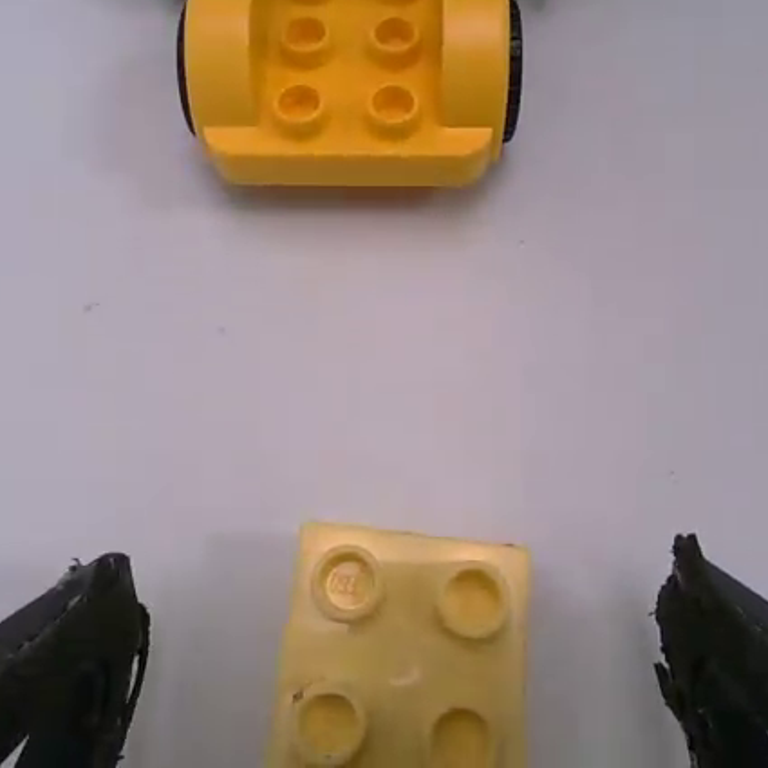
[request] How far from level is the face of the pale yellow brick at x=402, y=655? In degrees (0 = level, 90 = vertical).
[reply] 2 degrees.
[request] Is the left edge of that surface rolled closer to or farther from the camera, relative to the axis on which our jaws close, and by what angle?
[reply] Farther from the camera by 1 degree.
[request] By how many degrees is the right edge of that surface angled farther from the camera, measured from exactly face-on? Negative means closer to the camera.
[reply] -1
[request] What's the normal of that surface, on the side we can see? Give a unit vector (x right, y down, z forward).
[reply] [-0.04, -0.35, -0.94]
